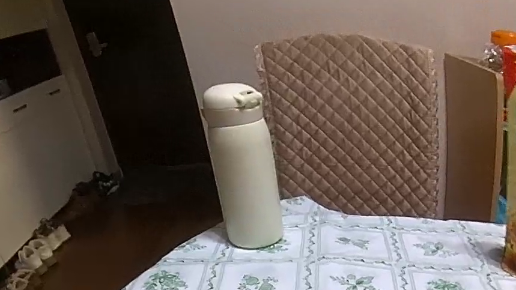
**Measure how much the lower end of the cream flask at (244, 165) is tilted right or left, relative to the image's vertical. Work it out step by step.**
Ends: lower (256, 249); upper (228, 83)
Result: 10 degrees right

